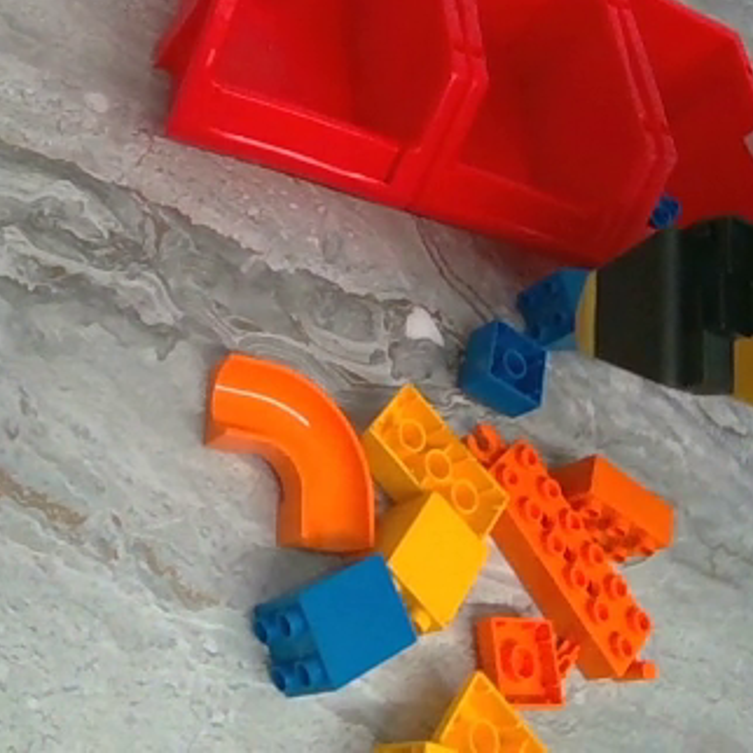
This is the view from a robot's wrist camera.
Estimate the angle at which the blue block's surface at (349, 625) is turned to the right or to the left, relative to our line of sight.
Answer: To the right by 32°.
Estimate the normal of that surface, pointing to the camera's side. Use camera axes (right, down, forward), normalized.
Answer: (0.55, -0.32, -0.77)
